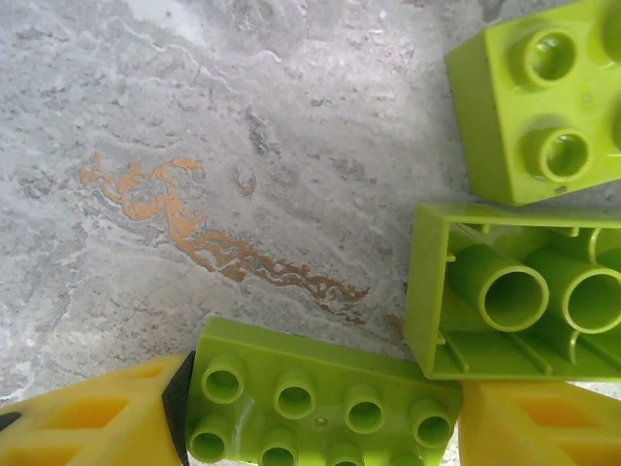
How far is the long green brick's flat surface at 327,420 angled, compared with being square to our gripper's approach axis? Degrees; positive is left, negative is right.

-1

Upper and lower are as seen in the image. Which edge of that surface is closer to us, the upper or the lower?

Upper

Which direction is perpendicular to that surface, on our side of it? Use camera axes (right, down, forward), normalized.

x=-0.02, y=0.07, z=-1.00

